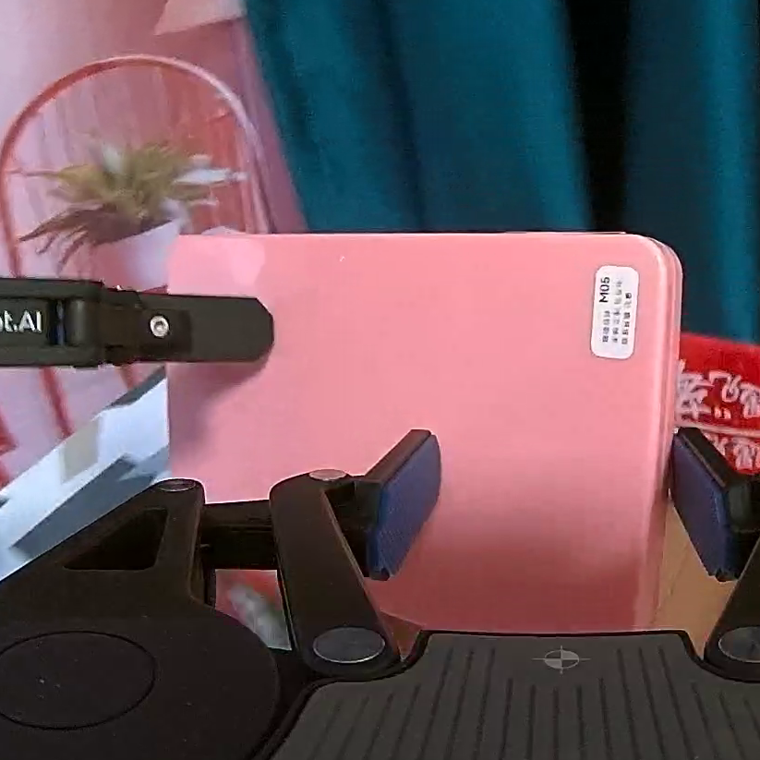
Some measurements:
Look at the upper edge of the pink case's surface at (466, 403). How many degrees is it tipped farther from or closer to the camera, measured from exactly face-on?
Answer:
2 deg closer
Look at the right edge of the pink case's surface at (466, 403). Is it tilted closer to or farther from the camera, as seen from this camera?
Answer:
Closer
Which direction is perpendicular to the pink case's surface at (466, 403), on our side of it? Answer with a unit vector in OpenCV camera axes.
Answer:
[-0.58, 0.00, -0.82]
